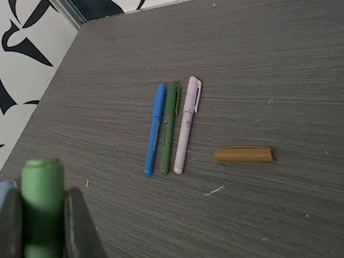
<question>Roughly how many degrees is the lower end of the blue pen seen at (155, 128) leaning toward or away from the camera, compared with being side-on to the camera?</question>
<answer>28° toward the camera</answer>
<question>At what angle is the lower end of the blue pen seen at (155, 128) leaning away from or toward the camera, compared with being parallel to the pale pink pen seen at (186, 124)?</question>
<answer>2° toward the camera</answer>
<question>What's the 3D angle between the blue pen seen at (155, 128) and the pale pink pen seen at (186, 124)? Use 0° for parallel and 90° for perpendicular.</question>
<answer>5°</answer>
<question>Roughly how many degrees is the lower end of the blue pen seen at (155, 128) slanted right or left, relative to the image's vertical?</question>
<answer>9° left</answer>
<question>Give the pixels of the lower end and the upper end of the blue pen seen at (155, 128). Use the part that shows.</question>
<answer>(147, 175) and (162, 83)</answer>
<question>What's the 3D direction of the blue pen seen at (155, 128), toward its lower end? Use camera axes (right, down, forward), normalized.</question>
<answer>x=-0.16, y=0.87, z=-0.47</answer>
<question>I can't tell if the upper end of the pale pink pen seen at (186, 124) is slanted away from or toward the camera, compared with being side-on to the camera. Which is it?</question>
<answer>Away from the camera</answer>
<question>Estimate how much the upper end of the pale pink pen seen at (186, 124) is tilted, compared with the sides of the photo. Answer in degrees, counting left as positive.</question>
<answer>-12</answer>
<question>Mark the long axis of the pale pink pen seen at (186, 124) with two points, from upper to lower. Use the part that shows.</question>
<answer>(196, 77) and (176, 173)</answer>
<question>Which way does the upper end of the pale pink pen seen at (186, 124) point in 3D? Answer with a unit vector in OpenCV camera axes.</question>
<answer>x=0.25, y=-0.86, z=0.44</answer>
